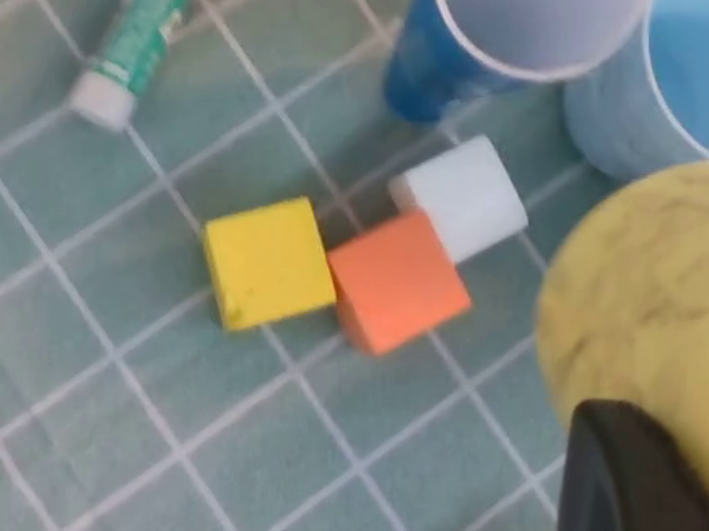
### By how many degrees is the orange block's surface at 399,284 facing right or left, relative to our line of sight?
13 degrees right.

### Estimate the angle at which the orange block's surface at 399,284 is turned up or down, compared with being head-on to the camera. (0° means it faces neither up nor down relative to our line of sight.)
2 degrees up.

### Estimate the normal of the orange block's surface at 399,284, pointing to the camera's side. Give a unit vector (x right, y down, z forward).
(0.18, -0.05, -0.98)

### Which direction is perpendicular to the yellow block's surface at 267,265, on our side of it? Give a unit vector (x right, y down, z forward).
(0.14, -0.07, -0.99)

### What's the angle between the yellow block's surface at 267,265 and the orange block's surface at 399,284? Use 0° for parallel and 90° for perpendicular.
3 degrees.

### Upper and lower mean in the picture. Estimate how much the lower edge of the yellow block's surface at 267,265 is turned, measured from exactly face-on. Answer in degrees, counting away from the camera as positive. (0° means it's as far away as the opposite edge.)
-4

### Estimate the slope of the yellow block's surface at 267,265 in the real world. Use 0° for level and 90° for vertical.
1 degree.

